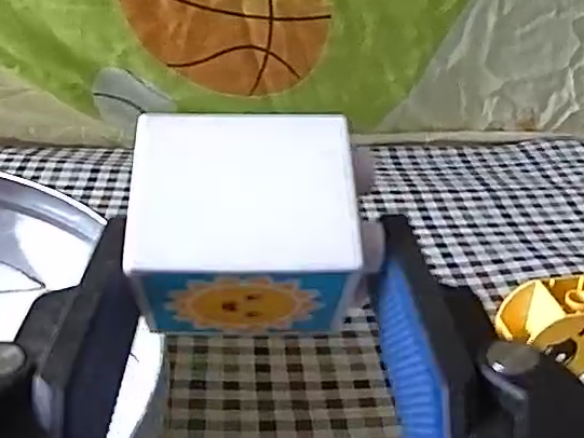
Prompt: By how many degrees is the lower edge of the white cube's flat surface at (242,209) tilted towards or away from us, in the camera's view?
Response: towards by 29 degrees

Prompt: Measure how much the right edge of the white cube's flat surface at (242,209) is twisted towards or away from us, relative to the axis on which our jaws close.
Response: 0 degrees

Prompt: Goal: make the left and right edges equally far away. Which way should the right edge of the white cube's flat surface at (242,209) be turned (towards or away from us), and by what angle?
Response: 0 degrees

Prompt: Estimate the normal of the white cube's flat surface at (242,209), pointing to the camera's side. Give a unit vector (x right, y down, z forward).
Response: (0.07, -0.47, -0.88)

